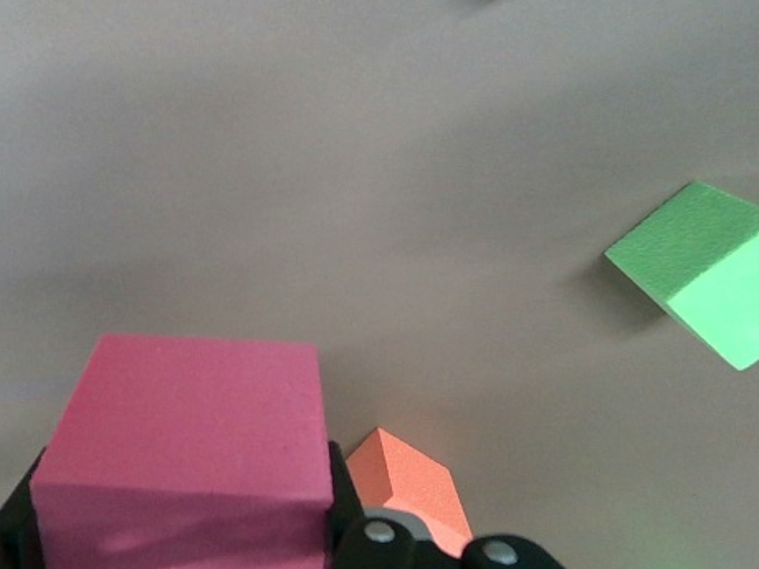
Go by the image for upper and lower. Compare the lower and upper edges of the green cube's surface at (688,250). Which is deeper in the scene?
upper
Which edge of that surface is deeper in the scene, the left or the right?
left
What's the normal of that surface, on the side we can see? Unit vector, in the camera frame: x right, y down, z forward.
x=-0.66, y=-0.60, z=-0.45
